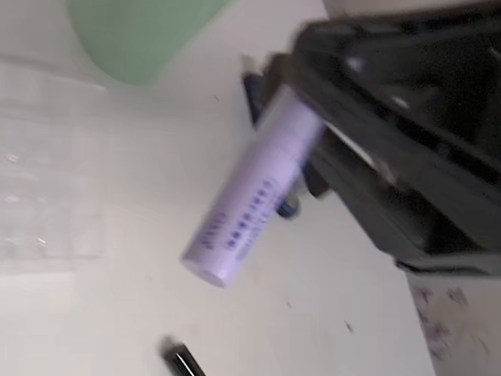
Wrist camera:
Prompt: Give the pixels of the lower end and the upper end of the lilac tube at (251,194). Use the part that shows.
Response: (202,279) and (308,95)

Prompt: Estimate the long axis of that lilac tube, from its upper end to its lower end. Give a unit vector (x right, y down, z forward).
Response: x=-0.44, y=0.79, z=-0.42

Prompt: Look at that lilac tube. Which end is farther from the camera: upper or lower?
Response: Upper

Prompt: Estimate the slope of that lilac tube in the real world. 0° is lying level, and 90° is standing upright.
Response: 23°

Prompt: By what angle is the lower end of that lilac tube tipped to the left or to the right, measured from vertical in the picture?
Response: Left by 30°

